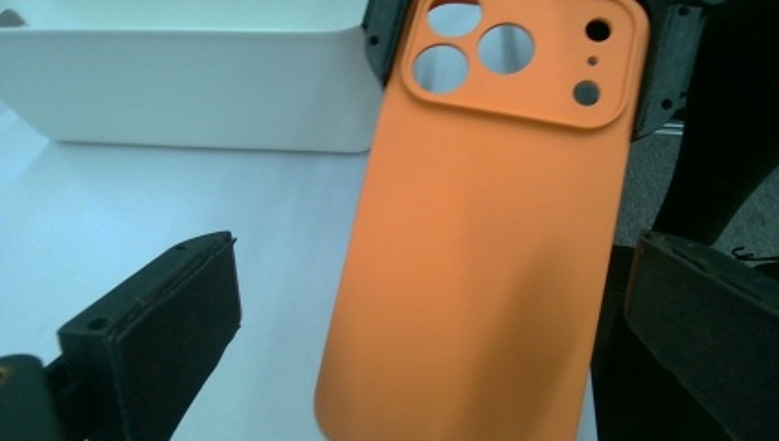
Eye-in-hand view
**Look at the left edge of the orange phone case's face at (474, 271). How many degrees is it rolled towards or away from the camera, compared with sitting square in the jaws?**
away by 7 degrees

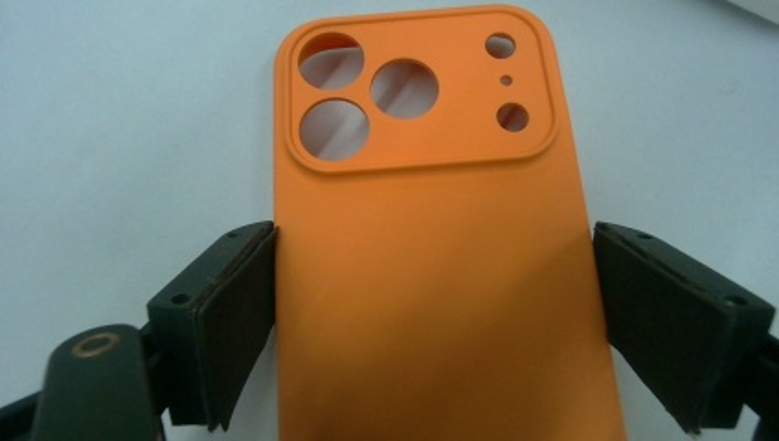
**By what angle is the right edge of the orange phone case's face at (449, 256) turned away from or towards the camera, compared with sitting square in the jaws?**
towards by 1 degree

